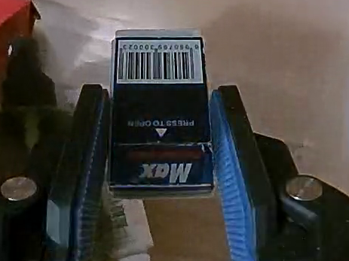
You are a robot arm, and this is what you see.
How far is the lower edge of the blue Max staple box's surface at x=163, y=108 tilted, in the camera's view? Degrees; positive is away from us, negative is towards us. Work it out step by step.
Normal (right, down, forward): x=0.04, y=-0.39, z=-0.92
Result: -26

